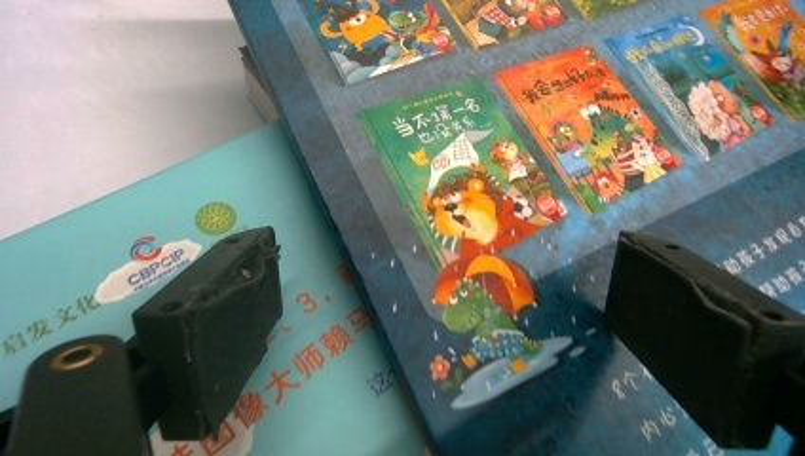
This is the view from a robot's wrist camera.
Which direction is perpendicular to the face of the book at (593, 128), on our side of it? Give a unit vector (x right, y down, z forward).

x=0.14, y=-0.37, z=-0.92

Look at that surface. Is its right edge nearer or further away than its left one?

further away

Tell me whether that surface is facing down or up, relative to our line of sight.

up

